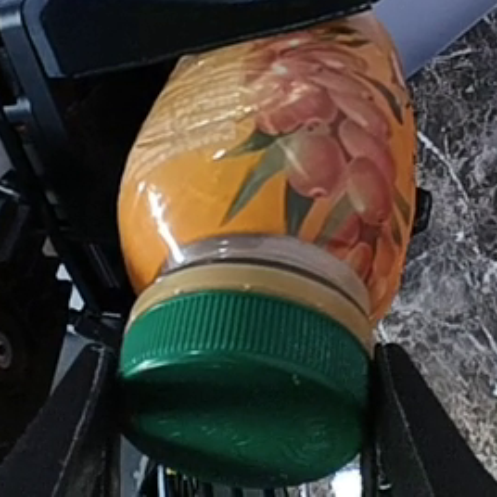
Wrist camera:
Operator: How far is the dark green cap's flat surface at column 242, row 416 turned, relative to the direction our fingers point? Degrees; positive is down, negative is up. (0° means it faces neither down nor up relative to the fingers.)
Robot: -8
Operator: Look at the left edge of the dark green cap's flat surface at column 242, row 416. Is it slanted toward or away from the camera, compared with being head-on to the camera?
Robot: away
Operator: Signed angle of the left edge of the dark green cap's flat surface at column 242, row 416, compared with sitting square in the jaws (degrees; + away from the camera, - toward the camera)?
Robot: 7
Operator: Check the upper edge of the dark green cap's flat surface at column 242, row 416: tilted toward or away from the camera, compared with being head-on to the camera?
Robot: toward
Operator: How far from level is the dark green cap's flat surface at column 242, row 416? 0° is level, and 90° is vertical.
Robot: 70 deg
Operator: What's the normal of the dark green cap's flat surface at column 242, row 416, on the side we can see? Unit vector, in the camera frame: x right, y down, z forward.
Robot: [-0.12, 0.57, -0.81]
